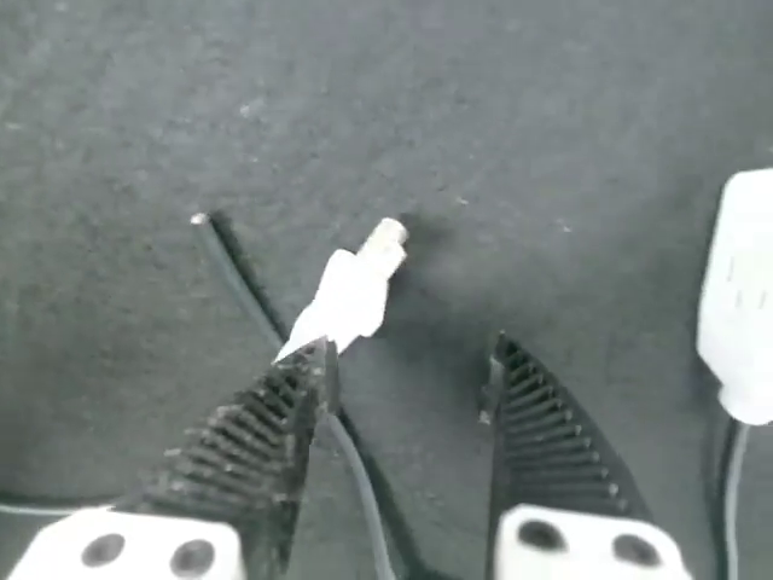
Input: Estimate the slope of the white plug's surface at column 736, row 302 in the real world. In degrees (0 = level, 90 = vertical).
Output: 87°
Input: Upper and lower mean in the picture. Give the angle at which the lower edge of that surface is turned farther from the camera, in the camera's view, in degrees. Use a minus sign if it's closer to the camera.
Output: 7
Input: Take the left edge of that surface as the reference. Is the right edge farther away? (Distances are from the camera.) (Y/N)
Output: N
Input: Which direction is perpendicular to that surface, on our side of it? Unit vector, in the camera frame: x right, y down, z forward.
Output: [-1.00, 0.06, -0.02]
